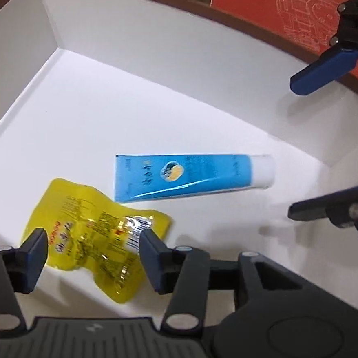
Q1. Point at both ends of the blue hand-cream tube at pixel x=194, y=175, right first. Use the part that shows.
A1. x=275, y=169 and x=112, y=181

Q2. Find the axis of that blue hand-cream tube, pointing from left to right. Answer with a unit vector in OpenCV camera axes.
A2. x=1.00, y=-0.06, z=-0.01

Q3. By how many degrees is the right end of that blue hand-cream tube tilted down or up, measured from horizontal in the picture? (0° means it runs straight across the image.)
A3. Up by 4°

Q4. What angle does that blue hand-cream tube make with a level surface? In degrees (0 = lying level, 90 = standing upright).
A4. 8°

